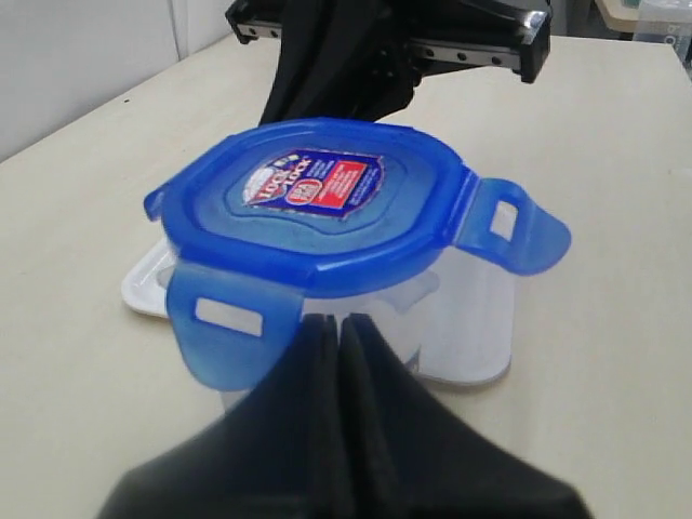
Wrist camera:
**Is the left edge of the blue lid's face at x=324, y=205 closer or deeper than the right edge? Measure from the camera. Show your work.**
Normal (right, down, forward): [-0.07, -0.76, -0.64]
Result: deeper

